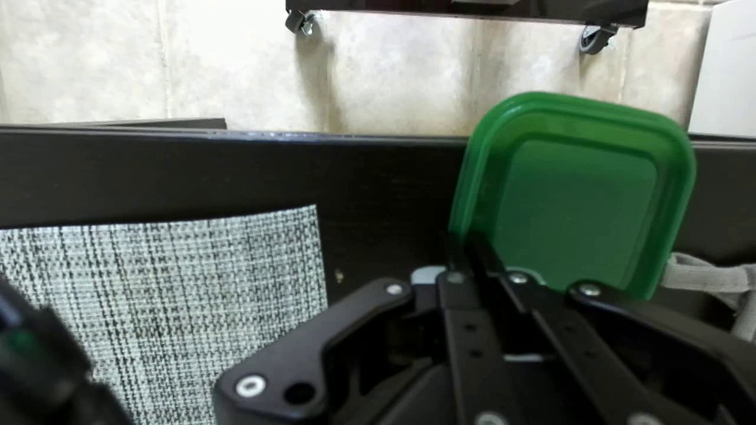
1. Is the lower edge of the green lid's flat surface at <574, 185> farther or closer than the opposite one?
Farther.
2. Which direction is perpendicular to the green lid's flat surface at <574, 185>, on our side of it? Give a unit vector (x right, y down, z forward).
x=0.04, y=0.30, z=-0.95
